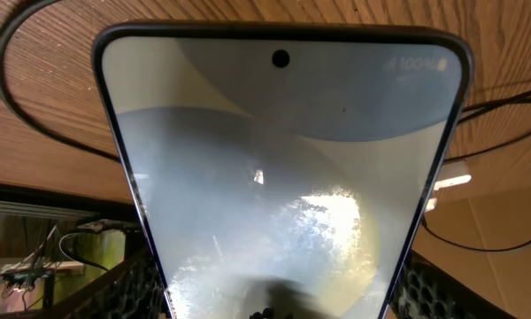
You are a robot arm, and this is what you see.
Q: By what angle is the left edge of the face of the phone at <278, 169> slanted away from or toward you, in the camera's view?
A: away by 4°
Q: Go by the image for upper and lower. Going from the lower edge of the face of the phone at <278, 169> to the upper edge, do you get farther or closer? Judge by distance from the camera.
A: closer
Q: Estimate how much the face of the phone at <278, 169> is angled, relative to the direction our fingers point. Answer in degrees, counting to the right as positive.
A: -2
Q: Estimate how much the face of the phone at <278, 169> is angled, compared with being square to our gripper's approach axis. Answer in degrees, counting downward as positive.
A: 3
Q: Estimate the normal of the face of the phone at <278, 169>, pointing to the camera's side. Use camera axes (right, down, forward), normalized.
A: [-0.10, 0.48, -0.87]
